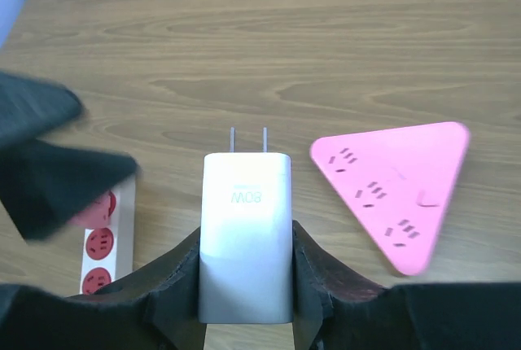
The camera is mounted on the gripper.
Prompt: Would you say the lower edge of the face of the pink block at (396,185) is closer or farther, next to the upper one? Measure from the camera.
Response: Closer.

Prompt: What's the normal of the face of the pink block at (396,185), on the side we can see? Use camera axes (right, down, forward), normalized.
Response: [-0.44, -0.21, -0.87]

